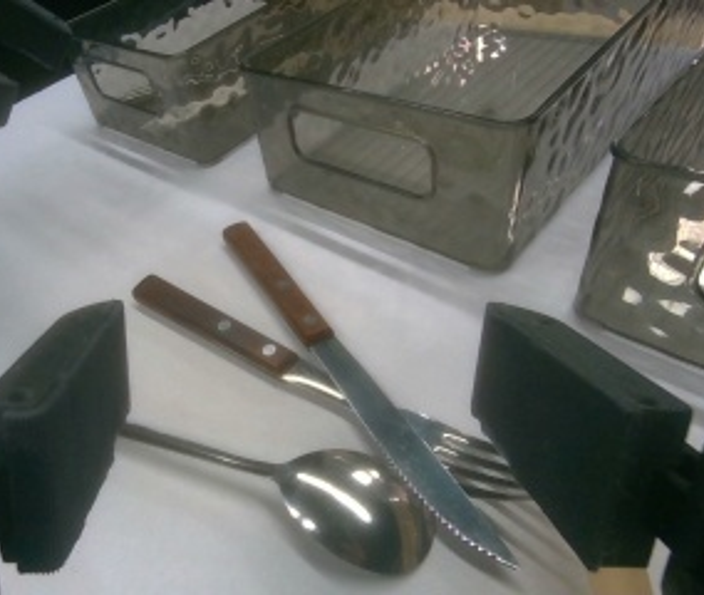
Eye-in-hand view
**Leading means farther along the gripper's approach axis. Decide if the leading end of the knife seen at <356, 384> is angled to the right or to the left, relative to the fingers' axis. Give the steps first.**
Ends: upper <231, 224>; lower <505, 575>
Axis, lower to upper (right, down, forward): x=-0.54, y=-0.60, z=0.60
Fingers: x=-0.18, y=-0.31, z=0.94
Result: To the left

